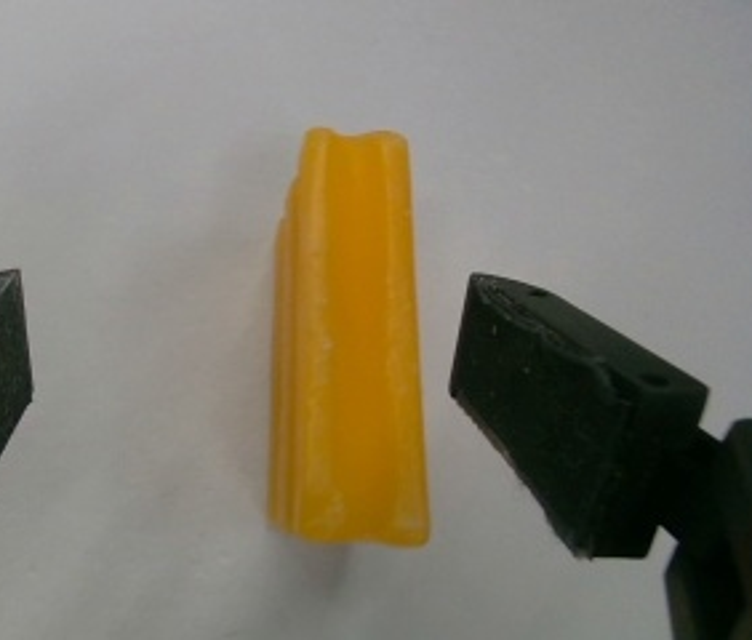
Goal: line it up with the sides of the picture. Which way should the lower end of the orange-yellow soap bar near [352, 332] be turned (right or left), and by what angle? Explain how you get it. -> Ends: lower [354, 542]; upper [349, 125]
Result: Turn it 1 degree left
